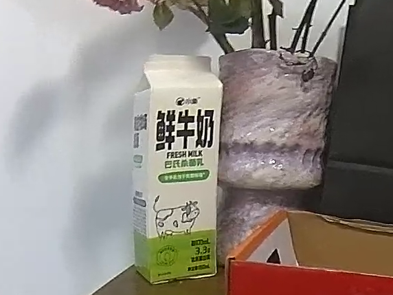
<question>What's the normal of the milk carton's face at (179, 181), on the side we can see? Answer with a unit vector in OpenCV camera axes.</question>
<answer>(0.32, 0.02, -0.95)</answer>
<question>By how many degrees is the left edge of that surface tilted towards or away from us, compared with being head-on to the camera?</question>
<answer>17° towards</answer>
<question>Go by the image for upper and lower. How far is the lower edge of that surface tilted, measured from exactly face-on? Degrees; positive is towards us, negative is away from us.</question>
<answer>-5</answer>
